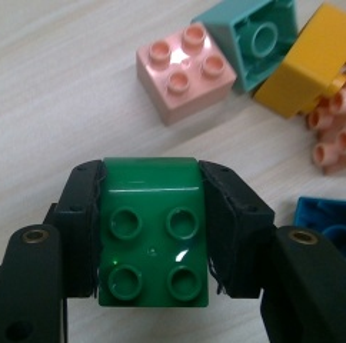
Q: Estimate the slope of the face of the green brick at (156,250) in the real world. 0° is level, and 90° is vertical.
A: 8 degrees.
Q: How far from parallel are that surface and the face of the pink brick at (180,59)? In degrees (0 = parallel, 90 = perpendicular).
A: 5 degrees.
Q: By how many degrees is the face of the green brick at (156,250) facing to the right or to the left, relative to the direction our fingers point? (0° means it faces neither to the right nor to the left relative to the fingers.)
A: To the left by 1 degree.
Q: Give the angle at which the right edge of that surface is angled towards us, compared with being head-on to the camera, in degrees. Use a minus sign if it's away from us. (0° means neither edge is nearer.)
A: -5
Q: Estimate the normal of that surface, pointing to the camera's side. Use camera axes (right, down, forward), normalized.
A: [0.13, -0.11, -0.99]
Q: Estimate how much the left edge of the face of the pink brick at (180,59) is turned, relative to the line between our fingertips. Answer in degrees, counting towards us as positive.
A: -4
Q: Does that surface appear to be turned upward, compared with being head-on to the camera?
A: Yep.
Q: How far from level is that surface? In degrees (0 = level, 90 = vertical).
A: 3 degrees.
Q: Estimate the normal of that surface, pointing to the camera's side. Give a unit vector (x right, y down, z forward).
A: [0.08, -0.18, -0.98]
